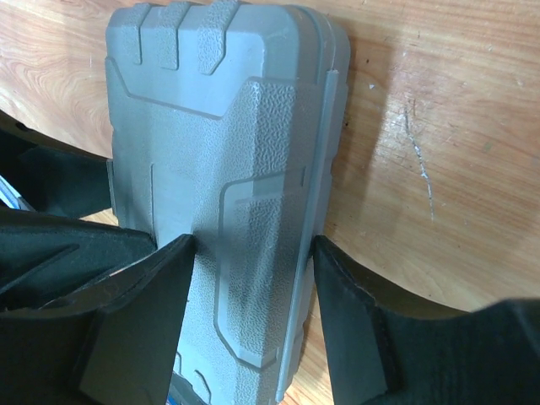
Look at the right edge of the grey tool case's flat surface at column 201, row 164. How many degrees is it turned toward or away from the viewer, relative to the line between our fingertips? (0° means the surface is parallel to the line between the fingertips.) Toward the viewer by 41 degrees.
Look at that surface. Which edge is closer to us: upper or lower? The upper edge.
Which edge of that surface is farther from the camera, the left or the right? The left edge.
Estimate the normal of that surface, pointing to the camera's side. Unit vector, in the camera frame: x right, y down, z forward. (-0.65, 0.24, -0.72)
